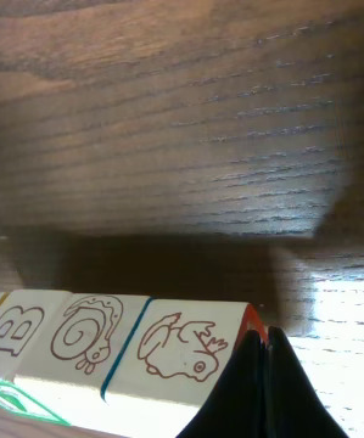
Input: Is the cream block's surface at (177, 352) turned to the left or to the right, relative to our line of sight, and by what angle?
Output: 28° left
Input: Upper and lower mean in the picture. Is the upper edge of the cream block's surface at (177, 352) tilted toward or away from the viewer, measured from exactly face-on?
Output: Away
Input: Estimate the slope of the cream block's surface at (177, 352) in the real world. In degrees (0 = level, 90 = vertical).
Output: 56°
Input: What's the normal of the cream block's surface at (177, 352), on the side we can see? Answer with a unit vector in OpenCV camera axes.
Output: x=-0.41, y=-0.63, z=-0.66
